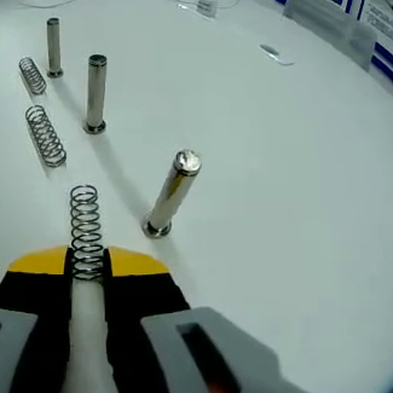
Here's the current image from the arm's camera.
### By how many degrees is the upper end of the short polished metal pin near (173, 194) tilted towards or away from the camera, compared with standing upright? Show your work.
Ends: upper (192, 151); lower (151, 236)
Axis, lower to upper (right, down, forward): (0.34, -0.56, -0.76)
Up: (0.33, -0.55, -0.77)
Result: 1° away

